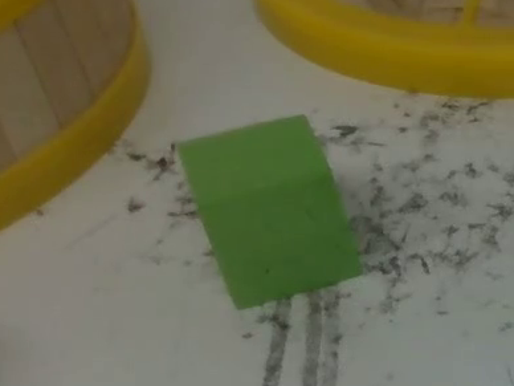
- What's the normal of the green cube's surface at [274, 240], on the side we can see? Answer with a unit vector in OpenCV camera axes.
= x=0.07, y=0.44, z=-0.90
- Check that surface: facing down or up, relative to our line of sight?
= down
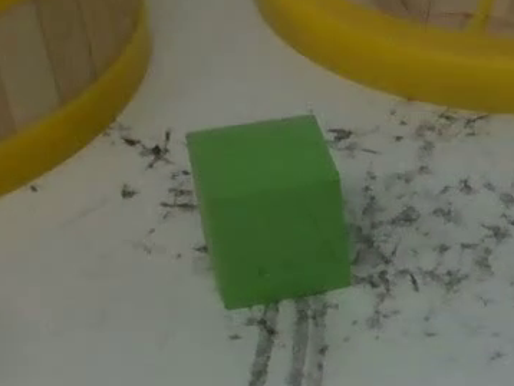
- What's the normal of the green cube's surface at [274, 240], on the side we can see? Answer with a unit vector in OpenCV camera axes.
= x=0.15, y=0.51, z=-0.85
